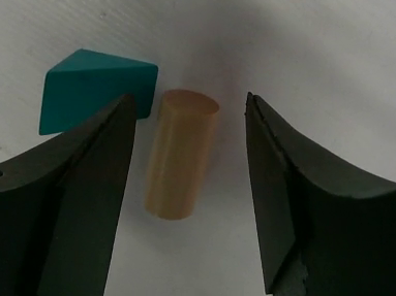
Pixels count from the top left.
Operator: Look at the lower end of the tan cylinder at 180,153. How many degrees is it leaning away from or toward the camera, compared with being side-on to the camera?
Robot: Away by 29°
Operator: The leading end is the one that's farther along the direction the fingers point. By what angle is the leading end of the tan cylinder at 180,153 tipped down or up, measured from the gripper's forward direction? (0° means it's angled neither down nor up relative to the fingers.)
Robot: Up by 55°
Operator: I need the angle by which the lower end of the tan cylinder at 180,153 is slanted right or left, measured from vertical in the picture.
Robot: Left by 12°
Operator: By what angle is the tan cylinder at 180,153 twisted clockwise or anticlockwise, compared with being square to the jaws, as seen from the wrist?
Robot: Clockwise by 13°
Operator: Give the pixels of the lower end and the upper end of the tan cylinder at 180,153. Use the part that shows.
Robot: 166,219 and 192,91
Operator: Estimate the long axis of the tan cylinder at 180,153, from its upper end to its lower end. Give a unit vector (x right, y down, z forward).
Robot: [-0.19, 0.87, 0.46]
